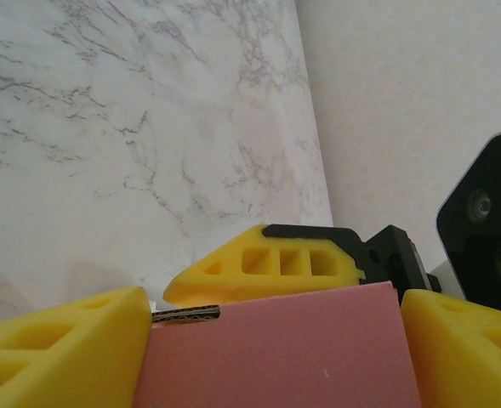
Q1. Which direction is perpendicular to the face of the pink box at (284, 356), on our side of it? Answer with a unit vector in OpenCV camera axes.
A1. [-0.21, -0.49, -0.85]

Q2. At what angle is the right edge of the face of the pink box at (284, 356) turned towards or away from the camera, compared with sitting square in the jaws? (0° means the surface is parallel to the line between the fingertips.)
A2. 8° towards the camera

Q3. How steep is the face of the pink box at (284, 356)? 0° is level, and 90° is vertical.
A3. 78°

